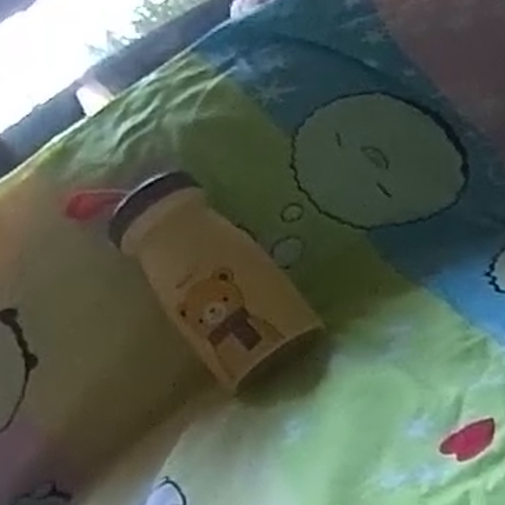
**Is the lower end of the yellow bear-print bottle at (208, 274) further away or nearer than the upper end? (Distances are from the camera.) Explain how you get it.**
Ends: lower (280, 363); upper (135, 187)
Axis, upper to lower (right, down, forward): x=0.56, y=0.72, z=-0.41
Result: Nearer

